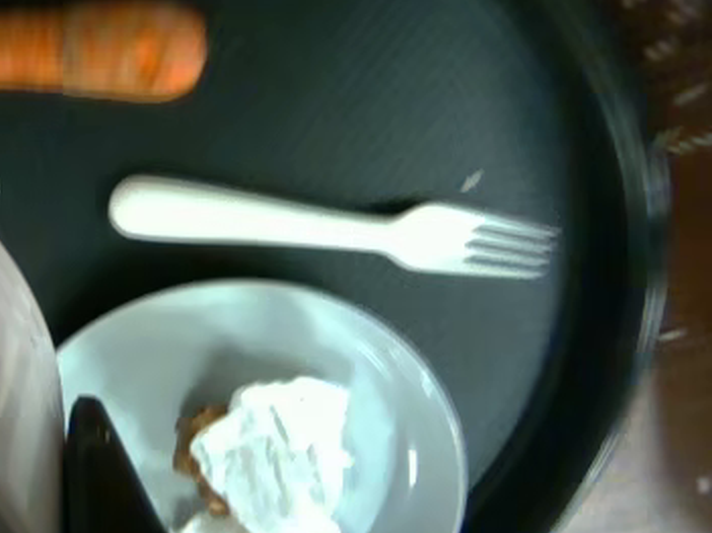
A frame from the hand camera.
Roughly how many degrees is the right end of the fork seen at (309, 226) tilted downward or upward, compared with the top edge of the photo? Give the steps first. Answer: Ends: right (554, 255); left (110, 201)
Result: down by 7°
